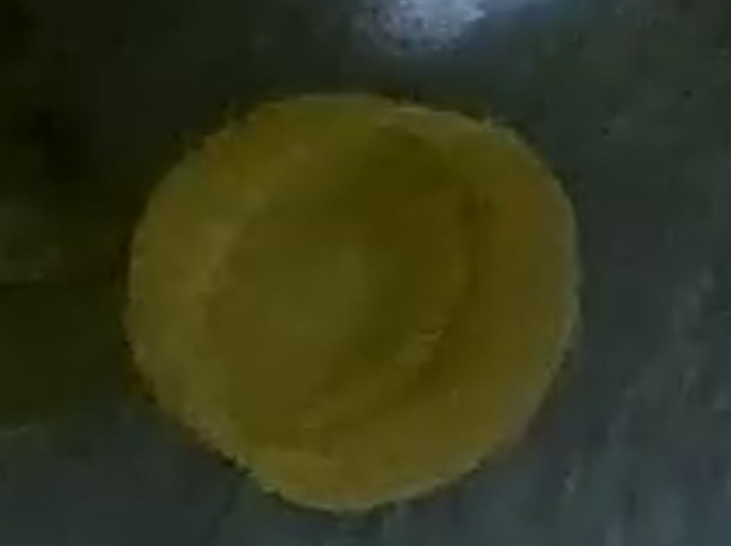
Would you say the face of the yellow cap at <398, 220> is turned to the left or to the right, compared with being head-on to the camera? Right.
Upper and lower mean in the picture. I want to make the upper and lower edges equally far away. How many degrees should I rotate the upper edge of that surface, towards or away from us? Turn it away from us by 13°.
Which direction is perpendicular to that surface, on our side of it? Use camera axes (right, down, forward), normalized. x=0.35, y=0.23, z=-0.91
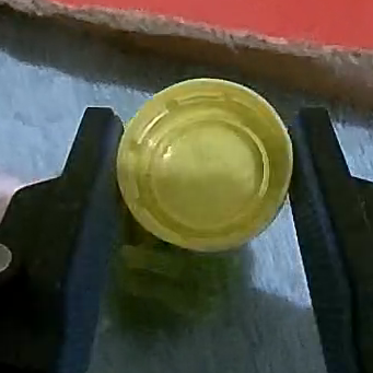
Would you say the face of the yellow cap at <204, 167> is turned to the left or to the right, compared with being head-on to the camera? Left.
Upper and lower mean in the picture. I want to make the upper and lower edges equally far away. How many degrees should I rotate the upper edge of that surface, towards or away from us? Turn it towards us by 11°.
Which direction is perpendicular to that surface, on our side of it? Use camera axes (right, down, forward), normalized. x=-0.18, y=-0.15, z=-0.97
